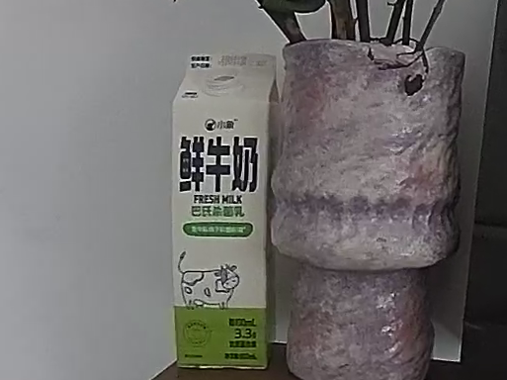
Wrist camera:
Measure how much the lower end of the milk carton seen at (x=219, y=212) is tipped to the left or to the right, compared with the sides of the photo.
1 degree right
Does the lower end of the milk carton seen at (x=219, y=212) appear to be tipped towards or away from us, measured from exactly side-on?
Away
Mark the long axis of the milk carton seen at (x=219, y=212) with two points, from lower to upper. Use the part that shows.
(x=225, y=370) and (x=221, y=54)
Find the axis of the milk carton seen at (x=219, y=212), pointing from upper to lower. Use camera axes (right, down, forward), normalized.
x=0.01, y=0.99, z=0.11
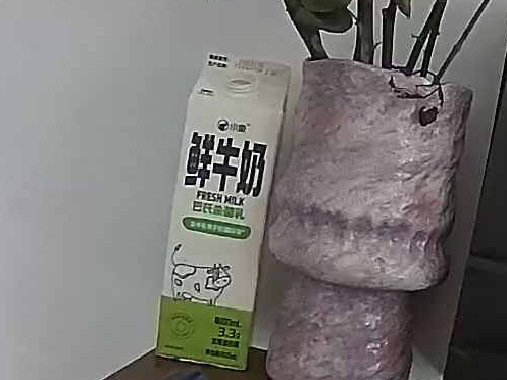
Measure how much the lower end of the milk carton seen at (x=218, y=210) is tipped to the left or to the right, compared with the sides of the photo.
6 degrees left
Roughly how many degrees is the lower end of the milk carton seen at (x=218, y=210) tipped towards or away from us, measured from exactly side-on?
7 degrees away
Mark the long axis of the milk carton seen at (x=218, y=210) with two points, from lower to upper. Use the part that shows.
(x=204, y=364) and (x=237, y=56)
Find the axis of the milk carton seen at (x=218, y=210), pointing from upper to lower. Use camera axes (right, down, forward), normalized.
x=-0.12, y=0.99, z=0.09
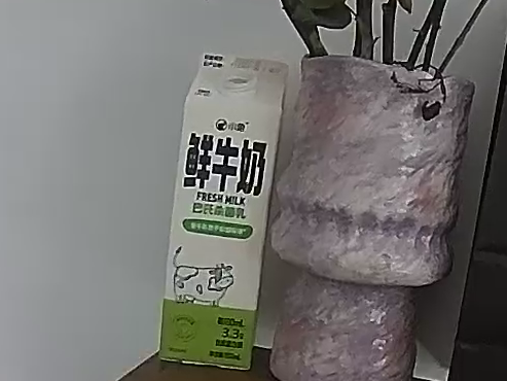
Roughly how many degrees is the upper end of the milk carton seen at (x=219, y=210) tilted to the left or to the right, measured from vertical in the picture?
6 degrees right
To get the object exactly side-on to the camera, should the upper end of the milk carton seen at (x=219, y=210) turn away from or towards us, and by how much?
Turn it 8 degrees away from us
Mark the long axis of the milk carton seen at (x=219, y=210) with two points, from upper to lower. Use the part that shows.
(x=238, y=56) and (x=205, y=365)
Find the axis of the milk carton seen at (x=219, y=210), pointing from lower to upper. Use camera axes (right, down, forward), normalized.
x=0.11, y=-0.99, z=-0.10
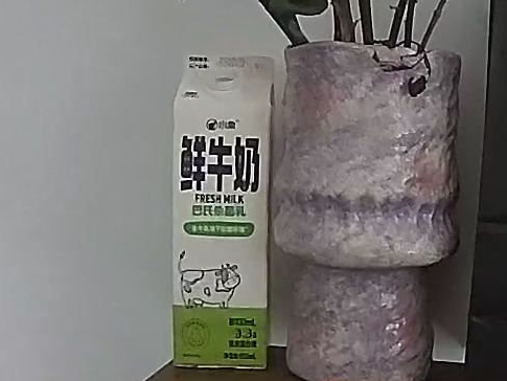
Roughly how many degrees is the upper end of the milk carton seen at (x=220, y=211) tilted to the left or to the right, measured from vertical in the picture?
0 degrees
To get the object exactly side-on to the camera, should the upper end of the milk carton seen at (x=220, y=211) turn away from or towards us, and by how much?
Turn it 7 degrees away from us
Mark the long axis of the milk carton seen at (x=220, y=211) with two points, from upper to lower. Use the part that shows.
(x=224, y=55) and (x=222, y=368)
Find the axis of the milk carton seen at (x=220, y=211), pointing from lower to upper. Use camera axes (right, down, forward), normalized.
x=0.01, y=-1.00, z=-0.09
